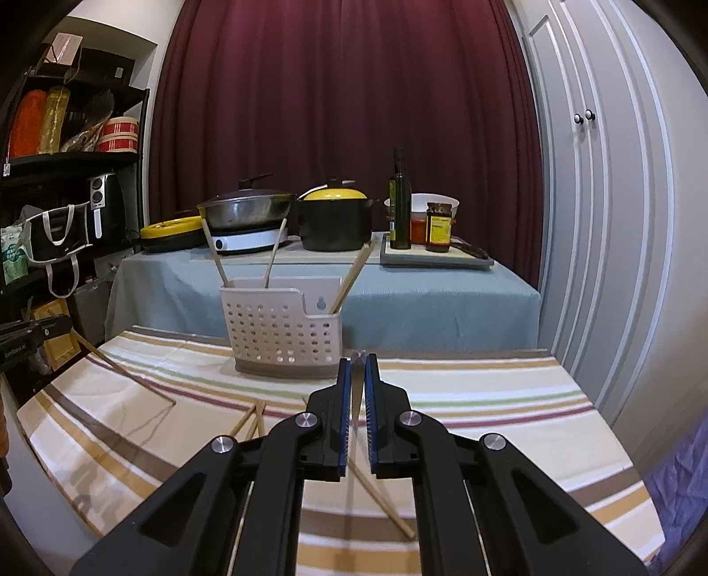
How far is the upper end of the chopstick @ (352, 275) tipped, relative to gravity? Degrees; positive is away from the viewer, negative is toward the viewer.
-25
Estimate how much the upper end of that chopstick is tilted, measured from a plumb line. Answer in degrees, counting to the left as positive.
-26
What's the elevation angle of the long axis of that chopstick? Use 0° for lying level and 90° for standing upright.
56°.
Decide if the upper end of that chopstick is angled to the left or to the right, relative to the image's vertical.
To the right.
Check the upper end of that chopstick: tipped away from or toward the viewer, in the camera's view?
Toward the viewer.
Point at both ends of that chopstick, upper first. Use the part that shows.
(374, 235) and (331, 315)
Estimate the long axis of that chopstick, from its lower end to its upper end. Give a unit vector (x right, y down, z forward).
(0.40, -0.69, -0.60)
